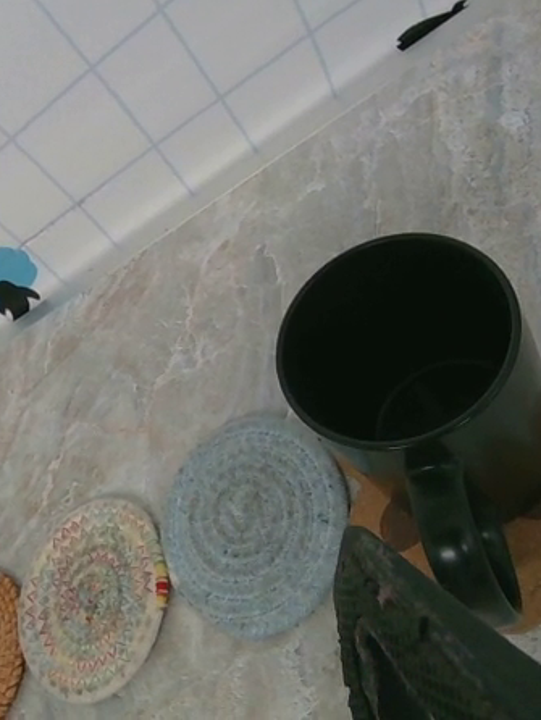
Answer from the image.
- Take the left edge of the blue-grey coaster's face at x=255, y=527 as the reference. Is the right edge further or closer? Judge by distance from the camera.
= Closer
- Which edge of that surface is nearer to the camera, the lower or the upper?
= Lower
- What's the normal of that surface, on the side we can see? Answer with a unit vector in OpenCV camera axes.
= [-0.46, -0.44, -0.77]
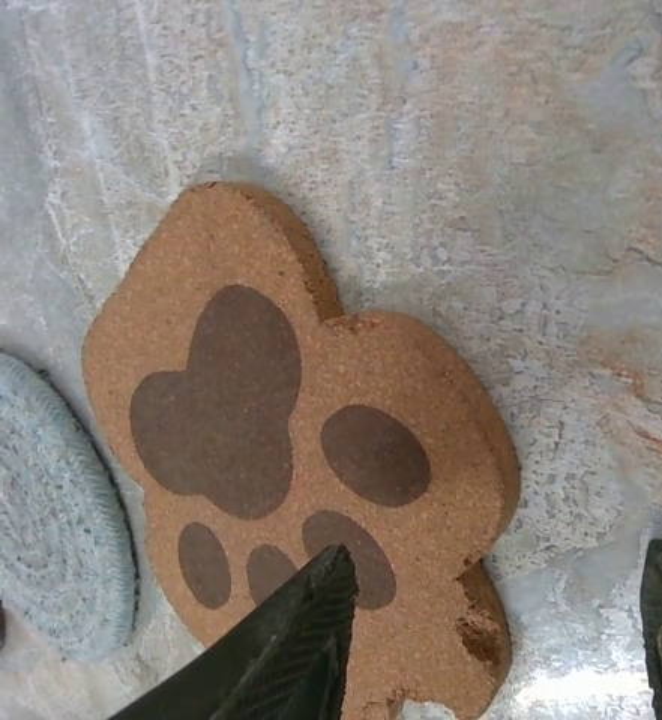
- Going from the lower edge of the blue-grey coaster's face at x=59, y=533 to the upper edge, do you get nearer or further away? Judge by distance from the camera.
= Nearer
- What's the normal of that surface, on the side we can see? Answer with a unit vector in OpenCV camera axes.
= [-0.65, 0.26, -0.71]
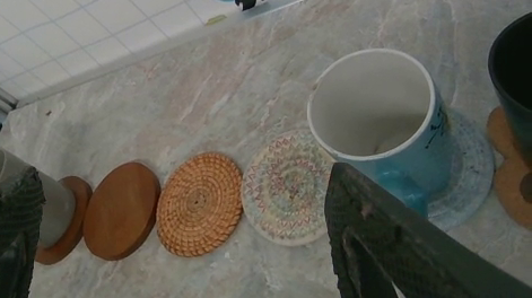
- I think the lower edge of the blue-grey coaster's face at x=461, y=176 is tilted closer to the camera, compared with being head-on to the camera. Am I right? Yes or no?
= Yes
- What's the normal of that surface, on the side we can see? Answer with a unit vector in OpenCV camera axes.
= [-0.47, -0.42, -0.78]
